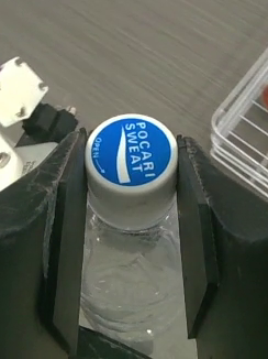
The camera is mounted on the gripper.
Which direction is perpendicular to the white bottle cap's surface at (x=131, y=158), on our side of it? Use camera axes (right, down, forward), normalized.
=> (0.03, -0.45, -0.89)
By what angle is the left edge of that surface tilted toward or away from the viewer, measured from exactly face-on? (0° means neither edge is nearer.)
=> Toward the viewer by 2°.
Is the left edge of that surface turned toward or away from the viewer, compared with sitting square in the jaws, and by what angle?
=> Toward the viewer by 2°.
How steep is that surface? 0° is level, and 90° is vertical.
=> 10°.
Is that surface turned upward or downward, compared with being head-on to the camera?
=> Upward.
